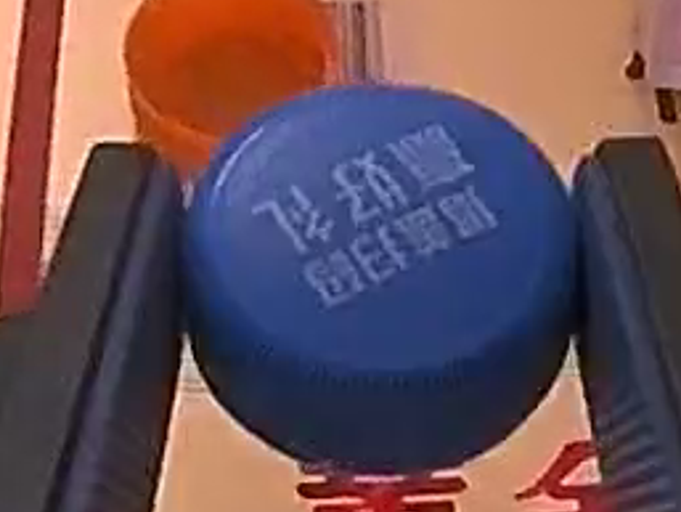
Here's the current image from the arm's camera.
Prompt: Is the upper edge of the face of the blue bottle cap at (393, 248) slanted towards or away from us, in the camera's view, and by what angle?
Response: Away by 28°.

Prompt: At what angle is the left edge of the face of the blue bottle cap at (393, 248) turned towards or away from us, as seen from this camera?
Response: Towards by 4°.

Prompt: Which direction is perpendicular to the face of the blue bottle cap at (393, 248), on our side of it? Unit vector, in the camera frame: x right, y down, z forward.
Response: [0.03, -0.46, -0.89]

